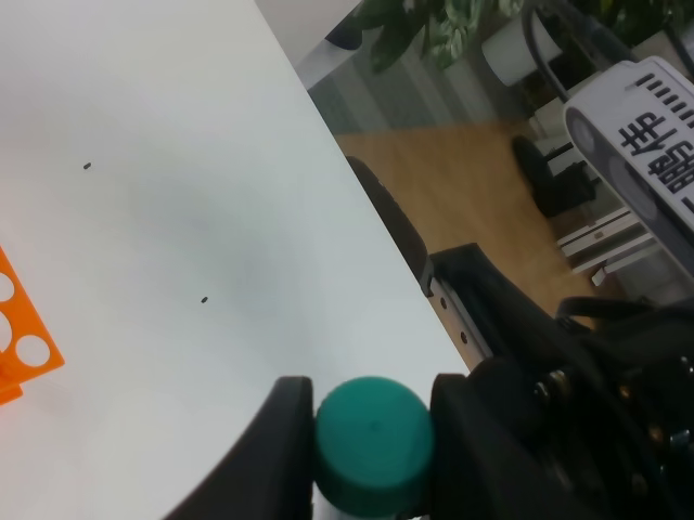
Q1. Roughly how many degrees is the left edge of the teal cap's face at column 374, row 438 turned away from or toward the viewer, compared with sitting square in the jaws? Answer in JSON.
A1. {"direction": "toward", "degrees": 5}

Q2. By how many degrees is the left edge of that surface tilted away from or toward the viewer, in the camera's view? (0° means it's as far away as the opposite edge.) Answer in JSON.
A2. {"direction": "toward", "degrees": 7}

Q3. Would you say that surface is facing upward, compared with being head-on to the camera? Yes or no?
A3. Yes

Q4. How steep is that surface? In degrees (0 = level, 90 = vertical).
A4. 42 deg

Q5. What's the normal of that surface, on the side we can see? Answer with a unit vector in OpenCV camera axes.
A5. [0.07, -0.69, -0.72]

